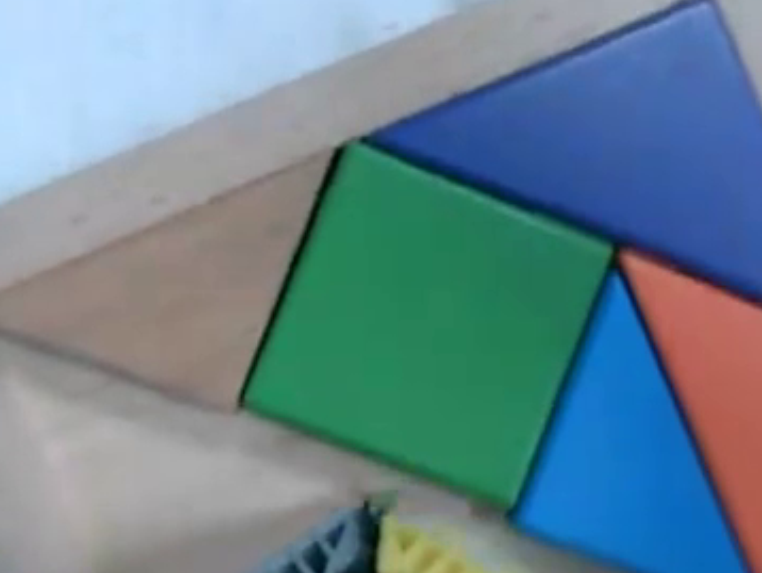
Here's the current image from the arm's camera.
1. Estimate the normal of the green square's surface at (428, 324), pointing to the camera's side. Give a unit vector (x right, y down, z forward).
[-0.04, -0.11, -0.99]
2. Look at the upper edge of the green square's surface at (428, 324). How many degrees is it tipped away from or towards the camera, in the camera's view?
4 degrees away from the camera
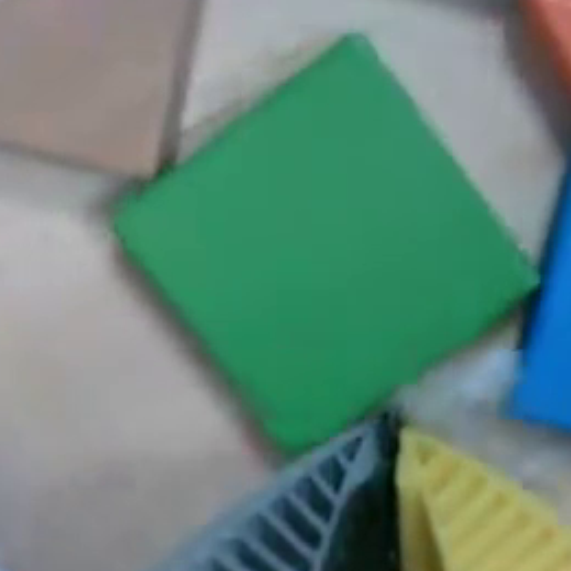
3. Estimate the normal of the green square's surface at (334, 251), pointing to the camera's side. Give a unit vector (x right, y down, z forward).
[-0.17, 0.12, -0.98]
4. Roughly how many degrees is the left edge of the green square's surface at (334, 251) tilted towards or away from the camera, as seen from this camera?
7 degrees away from the camera
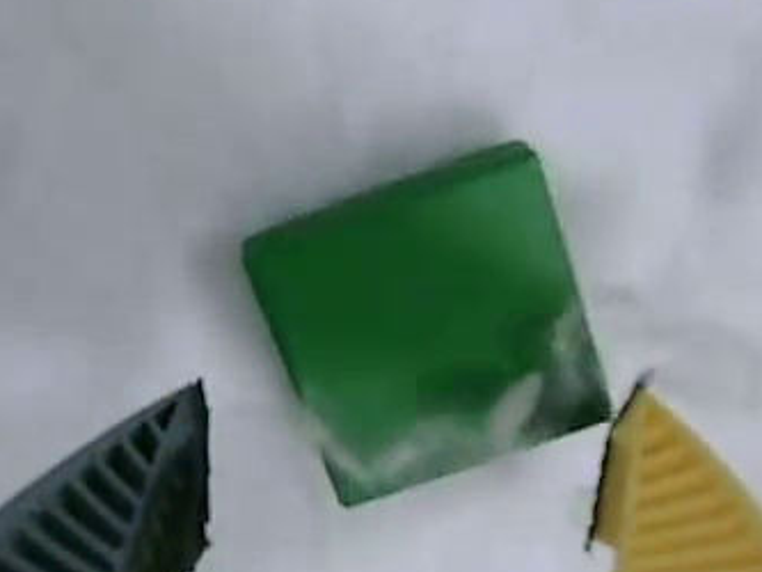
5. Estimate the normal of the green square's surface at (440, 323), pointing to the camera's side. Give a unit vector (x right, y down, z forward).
[0.09, 0.35, -0.93]
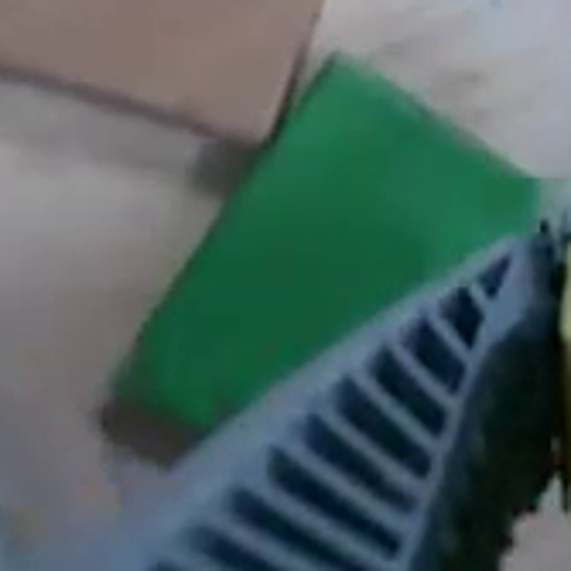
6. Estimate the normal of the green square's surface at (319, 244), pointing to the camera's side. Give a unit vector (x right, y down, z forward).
[-0.11, 0.02, -0.99]
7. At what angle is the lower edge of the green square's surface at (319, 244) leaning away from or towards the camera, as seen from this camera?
0 degrees
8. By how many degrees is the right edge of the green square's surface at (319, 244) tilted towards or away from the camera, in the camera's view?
5 degrees towards the camera
